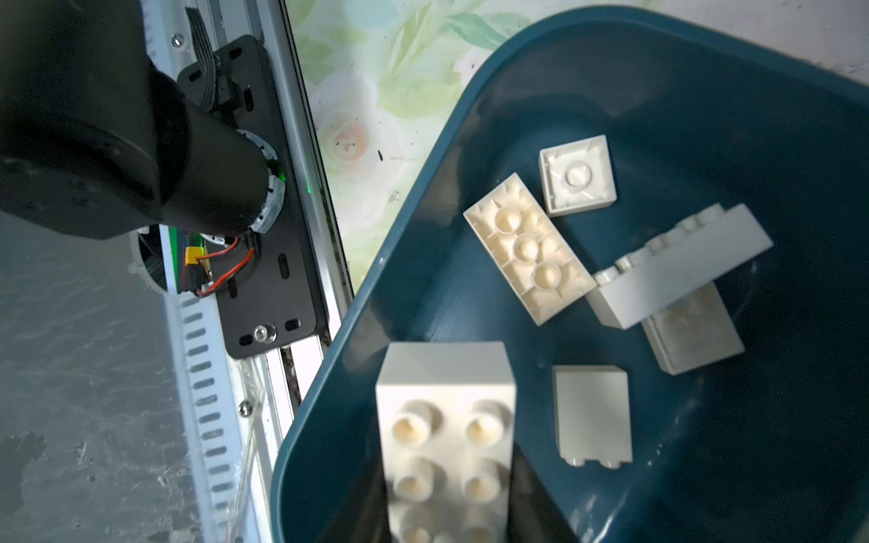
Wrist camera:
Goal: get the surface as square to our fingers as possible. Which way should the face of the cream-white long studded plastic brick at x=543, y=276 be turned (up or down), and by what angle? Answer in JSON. {"turn": "down", "degrees": 32}
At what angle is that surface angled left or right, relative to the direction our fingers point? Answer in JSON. {"direction": "left", "degrees": 17}
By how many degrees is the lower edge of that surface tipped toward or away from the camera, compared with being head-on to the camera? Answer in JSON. {"direction": "toward", "degrees": 7}
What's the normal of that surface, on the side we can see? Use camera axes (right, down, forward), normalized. (-0.26, -0.13, -0.96)
